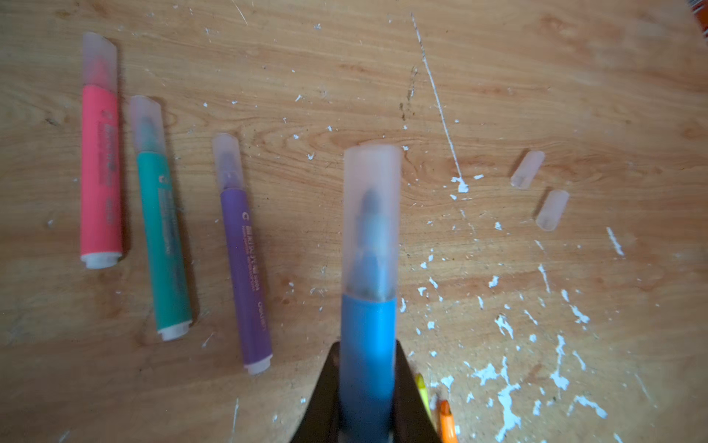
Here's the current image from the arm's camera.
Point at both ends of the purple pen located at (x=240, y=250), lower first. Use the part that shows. (x=261, y=372) and (x=221, y=133)
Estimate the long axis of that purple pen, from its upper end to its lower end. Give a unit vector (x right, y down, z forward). (0.26, 0.95, -0.17)
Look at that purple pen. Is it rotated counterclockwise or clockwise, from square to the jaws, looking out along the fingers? CCW
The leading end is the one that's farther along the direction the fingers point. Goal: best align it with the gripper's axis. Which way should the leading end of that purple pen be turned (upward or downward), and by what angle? turn it down by 52°
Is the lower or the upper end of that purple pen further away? upper
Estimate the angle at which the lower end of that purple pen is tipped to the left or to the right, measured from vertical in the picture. right by 9°
